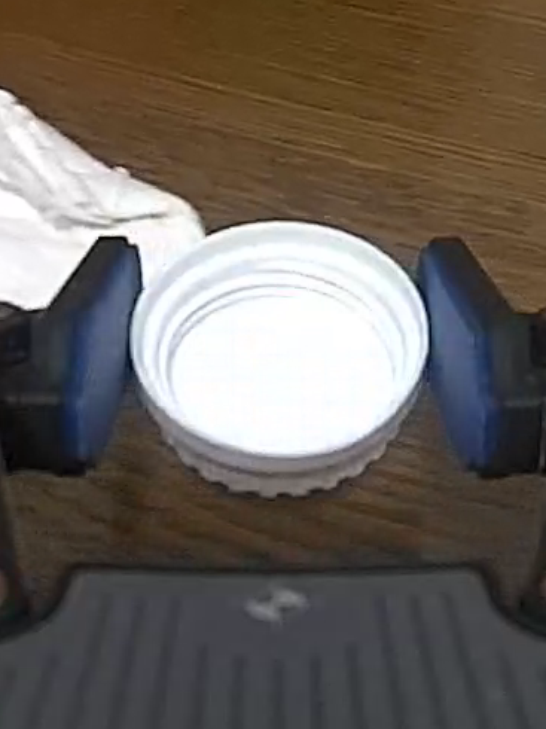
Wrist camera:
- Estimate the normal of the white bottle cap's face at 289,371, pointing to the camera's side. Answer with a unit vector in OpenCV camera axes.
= [0.00, -0.46, -0.89]
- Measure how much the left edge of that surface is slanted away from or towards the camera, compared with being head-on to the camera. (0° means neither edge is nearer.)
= Towards by 1°.
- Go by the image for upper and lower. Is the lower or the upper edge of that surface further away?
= Upper.
